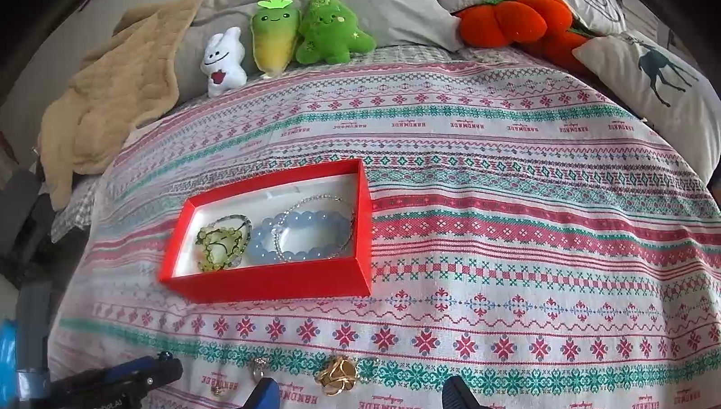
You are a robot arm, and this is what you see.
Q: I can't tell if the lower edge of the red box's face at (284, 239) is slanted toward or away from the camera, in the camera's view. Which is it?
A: toward the camera
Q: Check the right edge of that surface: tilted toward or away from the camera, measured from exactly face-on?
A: toward the camera
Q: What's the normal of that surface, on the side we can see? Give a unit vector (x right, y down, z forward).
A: x=-0.22, y=-0.63, z=-0.74
